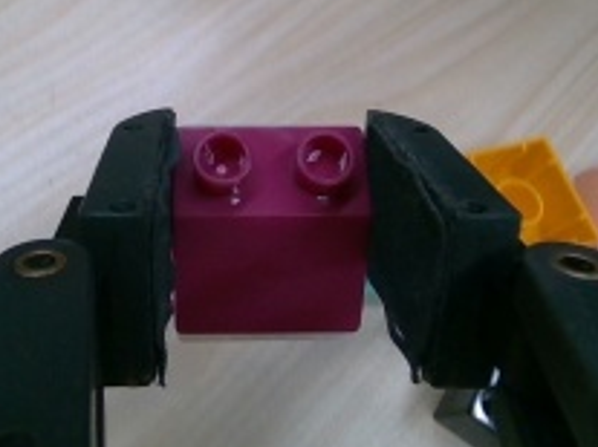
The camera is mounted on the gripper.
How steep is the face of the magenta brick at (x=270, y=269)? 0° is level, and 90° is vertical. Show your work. Normal (right, down, forward): (0.11, 0.41, -0.90)
Up: (0.22, -0.33, -0.92)
Result: 44 degrees
